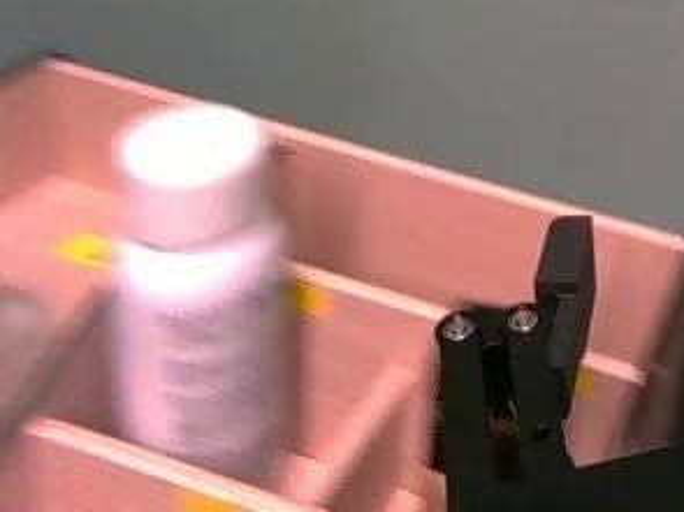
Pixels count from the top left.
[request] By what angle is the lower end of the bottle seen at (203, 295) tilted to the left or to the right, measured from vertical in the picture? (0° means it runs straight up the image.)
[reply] To the right by 5 deg.
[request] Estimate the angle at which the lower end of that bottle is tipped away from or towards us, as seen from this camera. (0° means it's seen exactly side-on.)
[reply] Away from us by 37 deg.
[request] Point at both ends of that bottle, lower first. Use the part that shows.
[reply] (219, 503) and (187, 107)
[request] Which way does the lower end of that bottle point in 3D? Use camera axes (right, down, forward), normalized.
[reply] x=0.07, y=0.82, z=0.57
